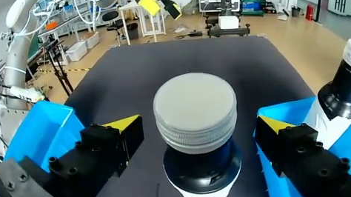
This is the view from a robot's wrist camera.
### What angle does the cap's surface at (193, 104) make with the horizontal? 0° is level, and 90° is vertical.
8°

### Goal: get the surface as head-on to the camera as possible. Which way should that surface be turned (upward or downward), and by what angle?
Turn it downward by 35°

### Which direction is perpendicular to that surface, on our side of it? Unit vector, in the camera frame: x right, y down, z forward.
(-0.17, -0.60, -0.78)

